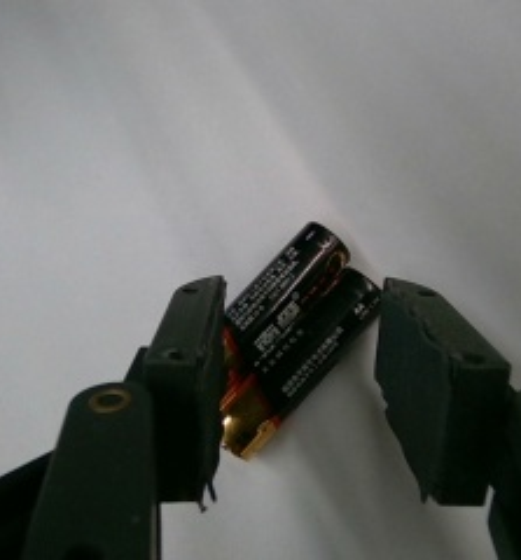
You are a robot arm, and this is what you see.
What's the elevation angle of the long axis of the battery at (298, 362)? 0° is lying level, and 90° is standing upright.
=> 3°
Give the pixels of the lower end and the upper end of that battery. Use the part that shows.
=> (222, 443) and (372, 282)
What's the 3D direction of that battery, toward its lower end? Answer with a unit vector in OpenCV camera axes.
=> (-0.68, 0.73, -0.05)
